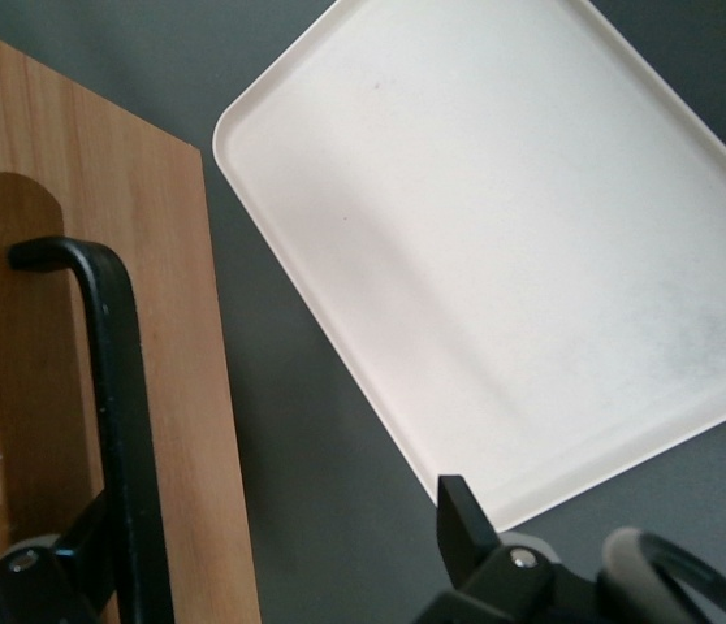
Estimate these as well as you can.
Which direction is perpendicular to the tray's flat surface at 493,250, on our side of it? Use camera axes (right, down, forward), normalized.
x=-0.28, y=0.01, z=-0.96

